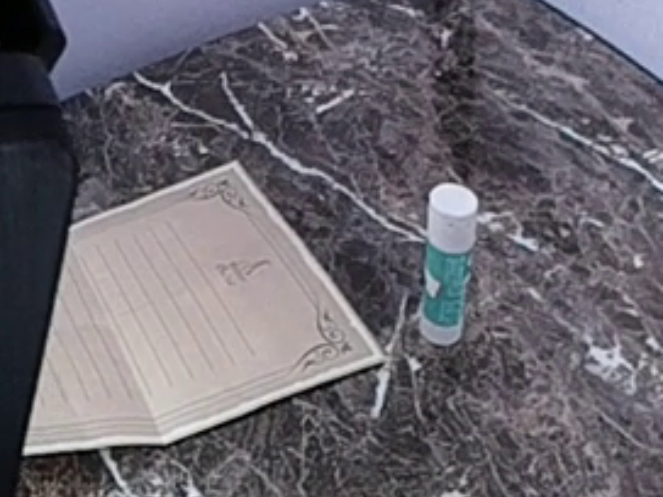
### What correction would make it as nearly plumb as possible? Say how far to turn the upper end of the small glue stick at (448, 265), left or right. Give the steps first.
Ends: upper (455, 184); lower (438, 345)
Axis, lower to upper (right, down, forward): (0.00, -0.75, -0.66)
Up: (0.00, -0.73, -0.68)
Result: 0 degrees.

